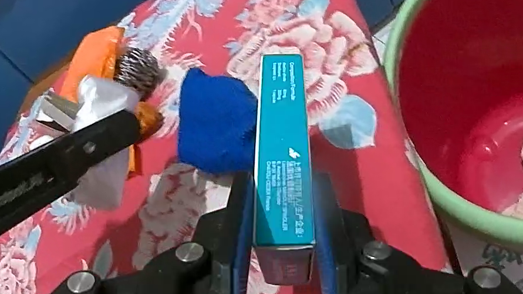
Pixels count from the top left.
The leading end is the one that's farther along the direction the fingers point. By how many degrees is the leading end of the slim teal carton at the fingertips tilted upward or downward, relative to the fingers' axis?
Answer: 30 deg upward.
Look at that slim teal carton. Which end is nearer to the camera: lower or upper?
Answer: The lower end.
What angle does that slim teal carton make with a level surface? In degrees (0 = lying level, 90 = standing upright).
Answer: 2 deg.
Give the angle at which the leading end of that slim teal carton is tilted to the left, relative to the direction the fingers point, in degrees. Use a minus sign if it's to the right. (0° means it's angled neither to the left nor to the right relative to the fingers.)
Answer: 2
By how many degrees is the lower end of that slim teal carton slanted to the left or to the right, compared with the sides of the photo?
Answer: 2 deg to the right.
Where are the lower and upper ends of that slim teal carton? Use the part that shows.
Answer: (287, 285) and (279, 53)
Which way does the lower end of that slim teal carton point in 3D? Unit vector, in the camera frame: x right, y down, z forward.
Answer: (-0.01, 0.80, -0.59)
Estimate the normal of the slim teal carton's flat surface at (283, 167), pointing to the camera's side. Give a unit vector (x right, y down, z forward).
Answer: (-0.11, -0.61, -0.79)
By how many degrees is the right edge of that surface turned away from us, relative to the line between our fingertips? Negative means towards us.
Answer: -4
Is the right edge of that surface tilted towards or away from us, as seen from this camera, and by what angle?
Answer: 4 deg towards us.
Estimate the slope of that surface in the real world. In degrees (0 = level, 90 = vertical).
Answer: 23 deg.
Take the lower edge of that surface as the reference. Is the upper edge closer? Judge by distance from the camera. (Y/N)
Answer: N
